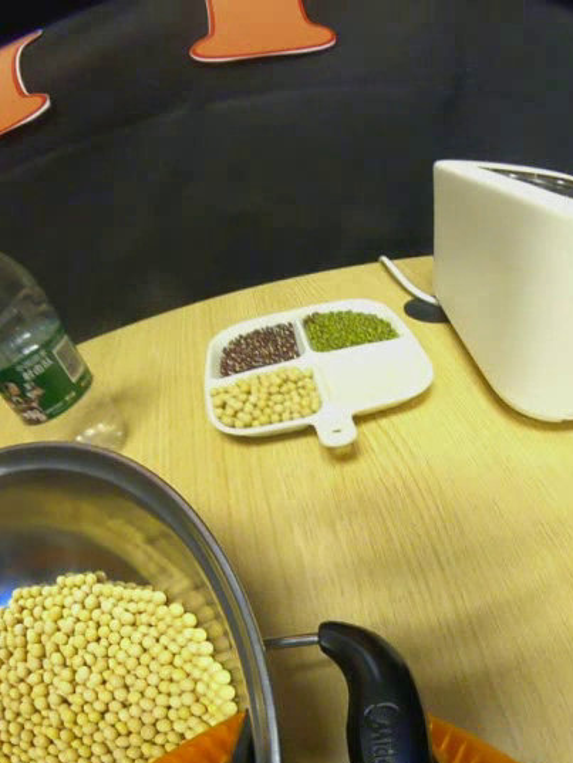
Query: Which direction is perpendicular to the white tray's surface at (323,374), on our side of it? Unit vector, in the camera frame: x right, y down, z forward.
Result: [-0.23, -0.79, -0.57]
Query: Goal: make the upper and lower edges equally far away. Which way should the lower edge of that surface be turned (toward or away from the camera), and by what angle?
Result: turn it away from the camera by 54°
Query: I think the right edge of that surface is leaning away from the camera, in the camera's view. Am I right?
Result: no
